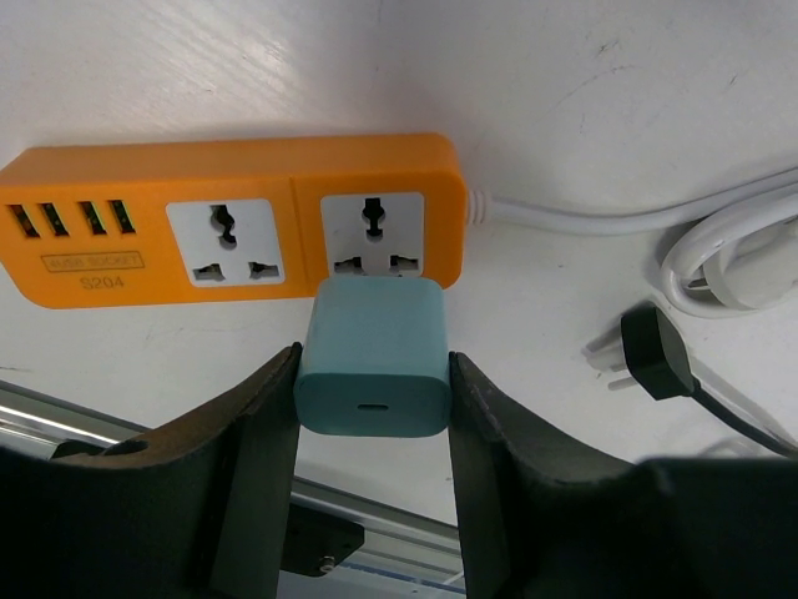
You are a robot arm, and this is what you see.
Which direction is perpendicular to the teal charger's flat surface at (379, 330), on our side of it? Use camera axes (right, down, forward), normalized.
(0.03, -0.78, -0.62)
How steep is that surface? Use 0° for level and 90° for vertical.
89 degrees
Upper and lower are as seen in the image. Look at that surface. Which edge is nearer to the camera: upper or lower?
Lower
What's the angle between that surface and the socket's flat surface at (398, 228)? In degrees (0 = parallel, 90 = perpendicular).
90 degrees
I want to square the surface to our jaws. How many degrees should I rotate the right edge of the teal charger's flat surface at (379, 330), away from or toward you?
Turn it toward me by 1 degree
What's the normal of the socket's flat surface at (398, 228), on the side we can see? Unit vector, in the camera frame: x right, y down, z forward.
(0.05, 0.62, -0.78)
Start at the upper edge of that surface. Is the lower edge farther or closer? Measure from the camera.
Farther
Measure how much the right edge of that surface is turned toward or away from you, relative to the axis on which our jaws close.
Away by 4 degrees
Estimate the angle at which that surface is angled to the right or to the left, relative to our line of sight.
Right by 3 degrees
